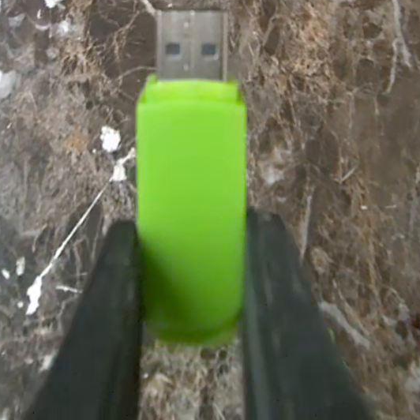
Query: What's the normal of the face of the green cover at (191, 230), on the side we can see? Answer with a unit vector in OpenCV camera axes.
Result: (-0.01, 0.51, -0.86)
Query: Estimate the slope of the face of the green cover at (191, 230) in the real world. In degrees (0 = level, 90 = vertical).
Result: 32°
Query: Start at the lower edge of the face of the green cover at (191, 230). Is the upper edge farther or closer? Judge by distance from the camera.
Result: Closer
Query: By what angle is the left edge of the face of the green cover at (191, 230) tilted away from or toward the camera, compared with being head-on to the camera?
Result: Away by 3°
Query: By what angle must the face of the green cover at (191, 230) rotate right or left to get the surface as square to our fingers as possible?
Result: Turn it right by 2°
